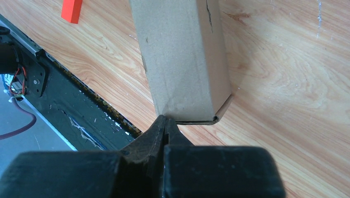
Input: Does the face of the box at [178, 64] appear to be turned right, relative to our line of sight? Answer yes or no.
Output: No.
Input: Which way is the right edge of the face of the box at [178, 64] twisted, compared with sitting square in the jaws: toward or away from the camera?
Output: Toward.
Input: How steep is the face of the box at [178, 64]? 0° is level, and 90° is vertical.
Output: 3 degrees.
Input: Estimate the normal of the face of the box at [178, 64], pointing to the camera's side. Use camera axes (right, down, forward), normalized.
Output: (-0.37, 0.23, -0.90)
